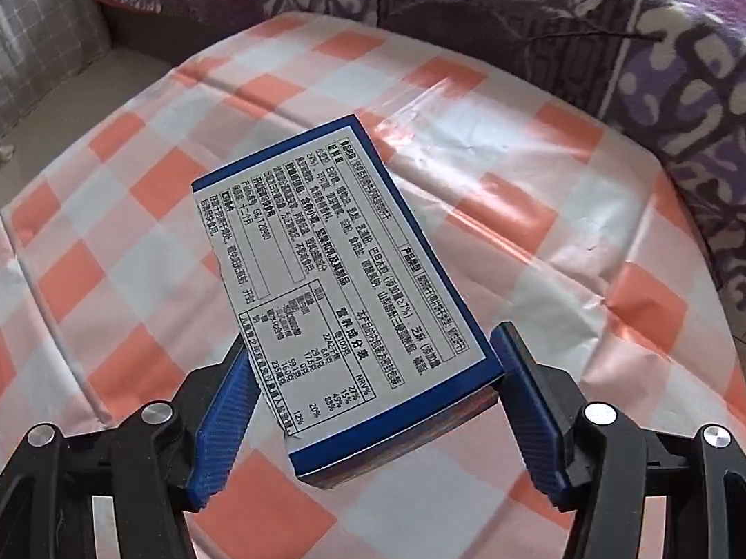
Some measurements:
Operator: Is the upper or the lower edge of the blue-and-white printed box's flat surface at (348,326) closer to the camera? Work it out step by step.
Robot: Normal (right, down, forward): (-0.10, -0.40, -0.91)
Result: The lower edge.
